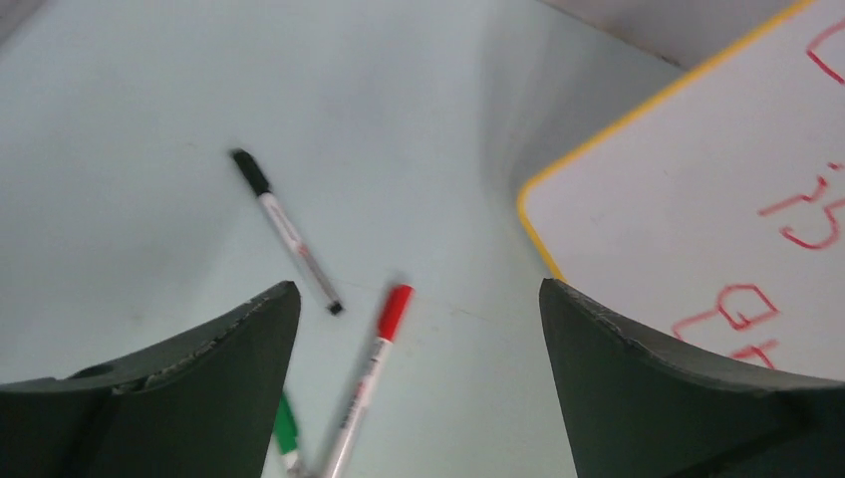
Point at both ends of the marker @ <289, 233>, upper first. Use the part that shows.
<234, 149> and <341, 311>

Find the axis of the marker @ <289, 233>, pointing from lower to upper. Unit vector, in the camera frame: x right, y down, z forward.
x=-0.58, y=-0.80, z=0.16

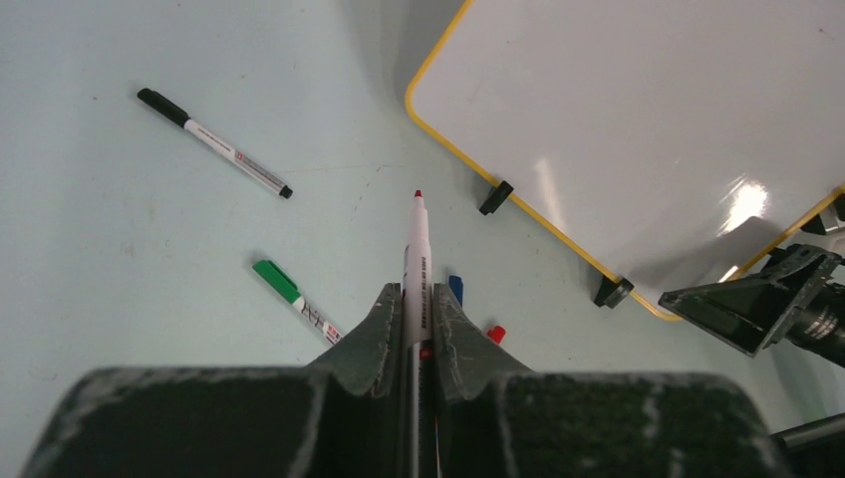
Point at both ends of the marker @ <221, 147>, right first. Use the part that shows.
<290, 195> and <140, 90>

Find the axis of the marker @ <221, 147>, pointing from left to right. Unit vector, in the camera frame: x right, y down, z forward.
x=0.81, y=0.58, z=0.12

